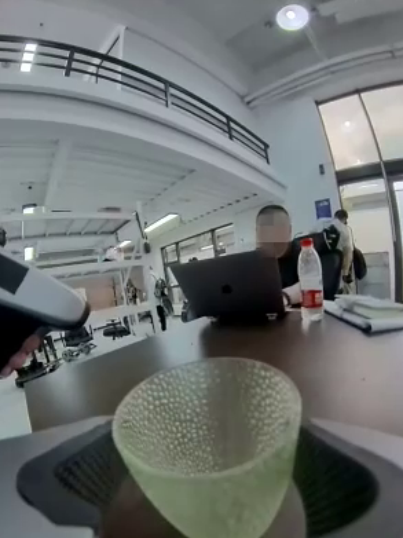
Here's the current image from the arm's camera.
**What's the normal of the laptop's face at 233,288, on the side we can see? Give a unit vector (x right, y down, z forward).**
x=-0.33, y=0.56, z=-0.76

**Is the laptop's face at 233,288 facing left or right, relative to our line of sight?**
left

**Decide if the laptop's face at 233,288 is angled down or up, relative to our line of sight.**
down

